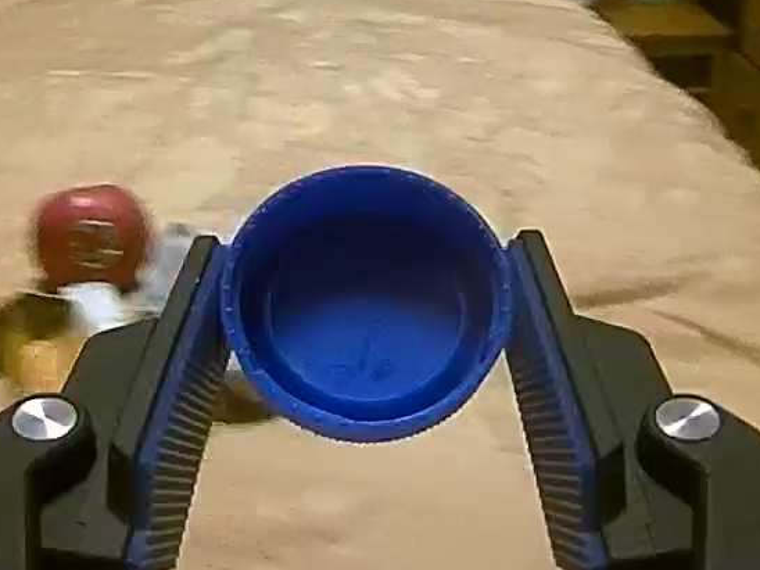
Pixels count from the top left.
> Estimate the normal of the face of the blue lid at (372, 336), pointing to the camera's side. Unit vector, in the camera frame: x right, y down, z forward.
(-0.01, -0.37, -0.93)
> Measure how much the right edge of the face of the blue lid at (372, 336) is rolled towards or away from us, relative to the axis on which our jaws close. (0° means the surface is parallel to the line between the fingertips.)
1° towards us
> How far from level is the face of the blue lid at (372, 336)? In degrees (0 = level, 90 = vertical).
35°
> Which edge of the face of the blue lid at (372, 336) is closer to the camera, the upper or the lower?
The lower edge
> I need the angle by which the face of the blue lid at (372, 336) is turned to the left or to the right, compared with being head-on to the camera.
1° to the left
